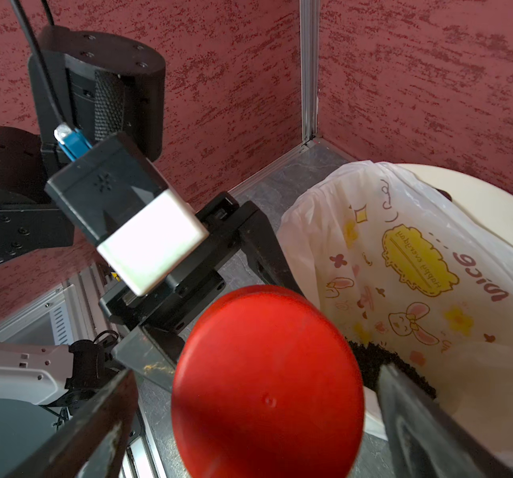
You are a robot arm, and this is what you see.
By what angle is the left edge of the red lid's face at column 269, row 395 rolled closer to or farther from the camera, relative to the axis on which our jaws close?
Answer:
Closer by 2 deg
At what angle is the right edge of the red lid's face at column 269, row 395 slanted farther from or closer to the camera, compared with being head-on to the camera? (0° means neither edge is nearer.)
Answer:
Farther by 5 deg
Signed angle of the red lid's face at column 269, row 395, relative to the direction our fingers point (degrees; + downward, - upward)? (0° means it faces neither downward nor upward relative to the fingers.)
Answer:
-34
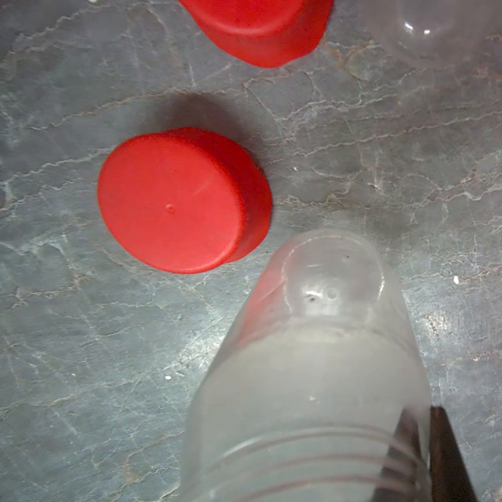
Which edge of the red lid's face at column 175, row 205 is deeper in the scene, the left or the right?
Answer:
Left
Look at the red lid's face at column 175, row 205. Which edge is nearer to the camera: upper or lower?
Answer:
Upper
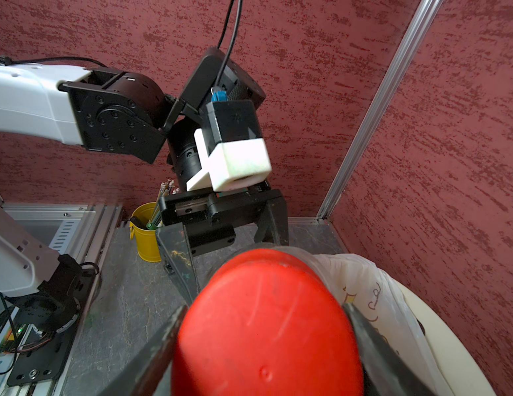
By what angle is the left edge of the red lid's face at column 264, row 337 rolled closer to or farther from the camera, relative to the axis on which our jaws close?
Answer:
Farther by 3 deg
